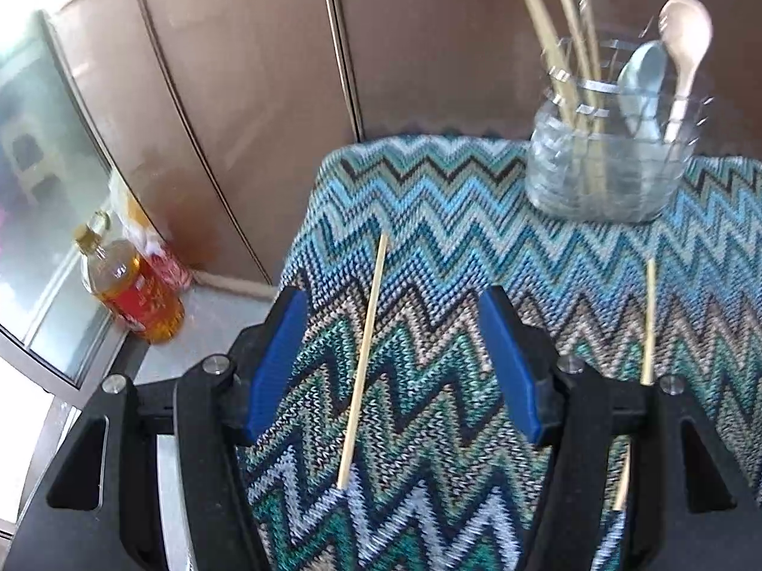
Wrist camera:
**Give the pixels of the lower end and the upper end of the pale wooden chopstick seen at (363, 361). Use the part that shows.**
(341, 489) and (385, 231)

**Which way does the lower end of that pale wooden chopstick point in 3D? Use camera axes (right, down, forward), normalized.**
[-0.14, 0.85, -0.51]

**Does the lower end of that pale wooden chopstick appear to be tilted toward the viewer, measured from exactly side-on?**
yes

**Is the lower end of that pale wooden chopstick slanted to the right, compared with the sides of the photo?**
no

